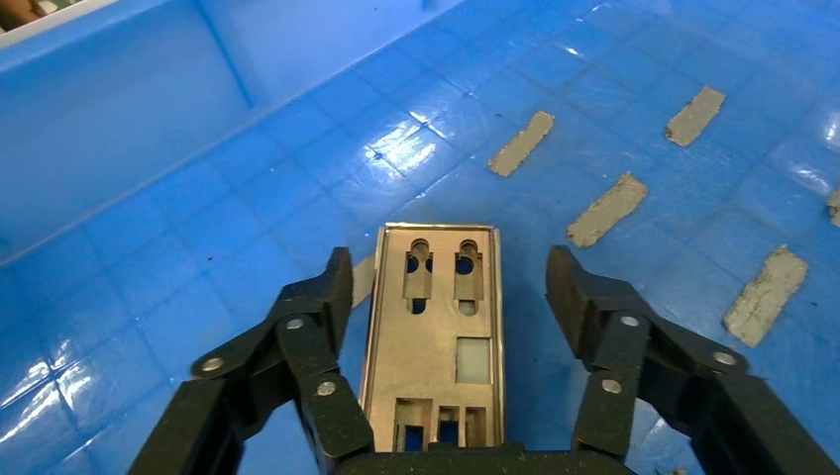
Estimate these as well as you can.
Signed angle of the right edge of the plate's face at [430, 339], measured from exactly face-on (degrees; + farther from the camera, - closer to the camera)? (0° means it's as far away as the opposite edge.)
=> -4
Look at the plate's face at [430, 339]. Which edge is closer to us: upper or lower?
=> the lower edge
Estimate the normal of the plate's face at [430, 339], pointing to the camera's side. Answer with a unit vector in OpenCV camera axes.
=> [-0.08, -0.50, -0.86]
